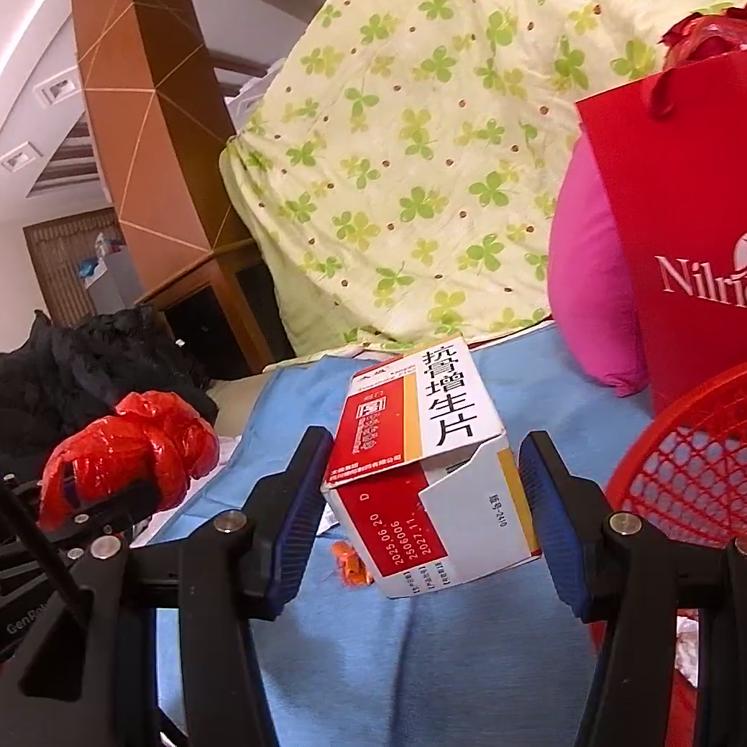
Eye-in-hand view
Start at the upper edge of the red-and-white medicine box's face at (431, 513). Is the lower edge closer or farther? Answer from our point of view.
Farther
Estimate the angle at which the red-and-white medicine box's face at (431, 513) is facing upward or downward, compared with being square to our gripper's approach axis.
Upward by 8°
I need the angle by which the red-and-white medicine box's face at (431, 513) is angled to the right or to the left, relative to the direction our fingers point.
To the left by 2°
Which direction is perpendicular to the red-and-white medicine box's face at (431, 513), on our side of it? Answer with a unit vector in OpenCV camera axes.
(-0.14, 0.25, -0.96)
